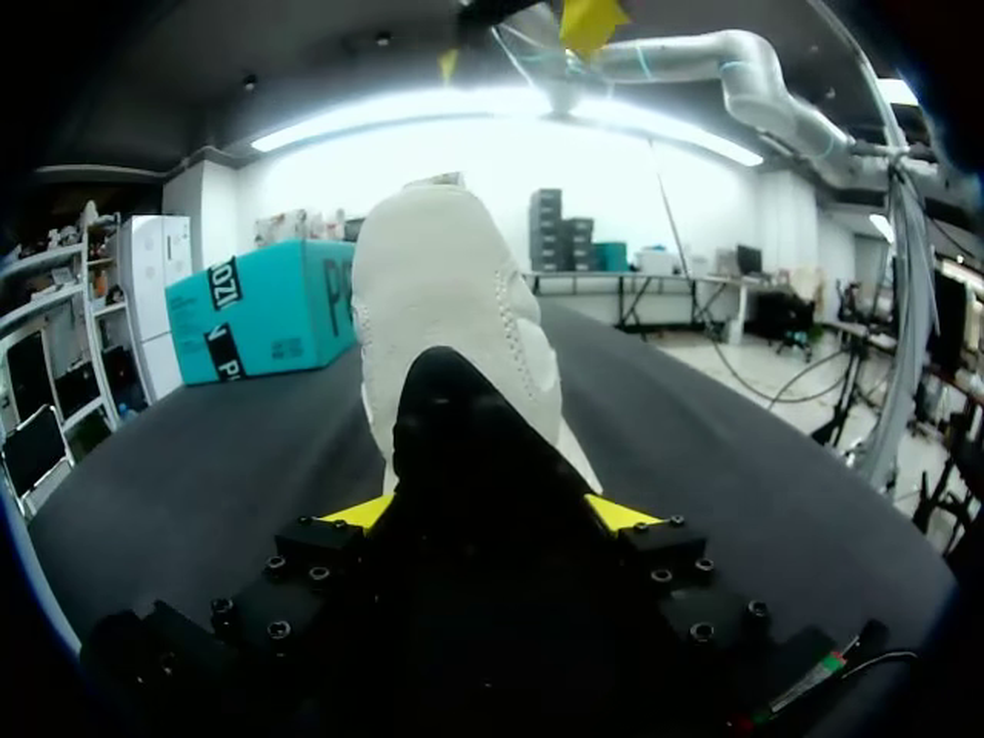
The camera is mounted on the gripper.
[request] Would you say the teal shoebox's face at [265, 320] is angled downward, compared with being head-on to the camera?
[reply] yes
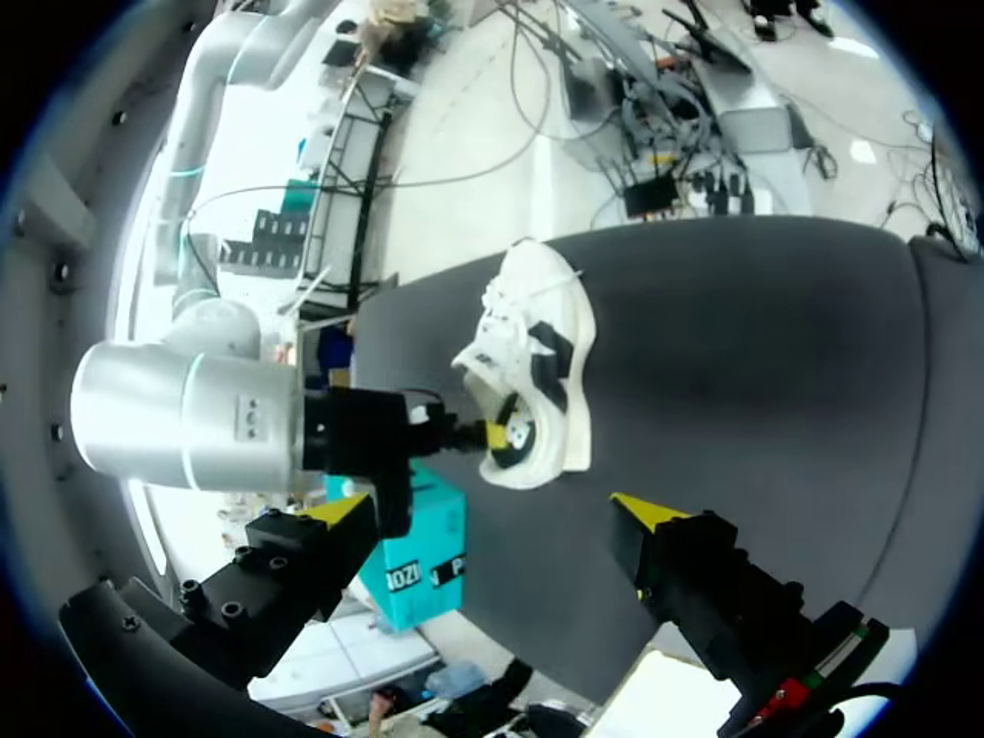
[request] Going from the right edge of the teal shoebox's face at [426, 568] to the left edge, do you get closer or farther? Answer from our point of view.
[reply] closer
